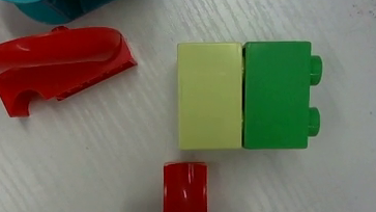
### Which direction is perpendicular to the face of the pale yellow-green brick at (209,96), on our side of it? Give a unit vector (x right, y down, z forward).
[-0.01, -0.01, -1.00]

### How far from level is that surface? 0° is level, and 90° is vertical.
1°

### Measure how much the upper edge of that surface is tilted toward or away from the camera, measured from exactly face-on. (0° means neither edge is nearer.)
2° away

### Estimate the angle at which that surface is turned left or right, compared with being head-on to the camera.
3° right

